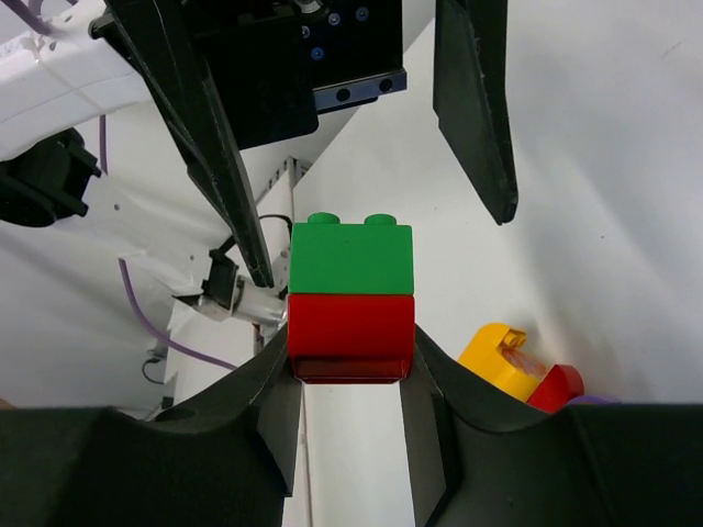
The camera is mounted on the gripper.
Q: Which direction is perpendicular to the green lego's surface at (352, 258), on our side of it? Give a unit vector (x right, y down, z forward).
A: [0.02, -0.31, -0.95]
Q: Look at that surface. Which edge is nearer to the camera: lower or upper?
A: the lower edge
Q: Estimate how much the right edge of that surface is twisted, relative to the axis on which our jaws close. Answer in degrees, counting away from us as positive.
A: 2
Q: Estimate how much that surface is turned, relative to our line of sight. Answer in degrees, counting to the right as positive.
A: 1
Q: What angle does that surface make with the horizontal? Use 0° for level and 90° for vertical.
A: 53 degrees
